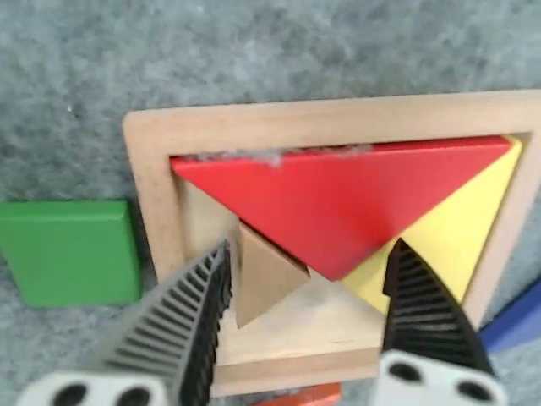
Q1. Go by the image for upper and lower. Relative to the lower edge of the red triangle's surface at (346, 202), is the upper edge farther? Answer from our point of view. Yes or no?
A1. No

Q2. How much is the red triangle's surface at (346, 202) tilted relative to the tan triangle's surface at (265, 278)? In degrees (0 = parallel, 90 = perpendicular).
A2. 2°

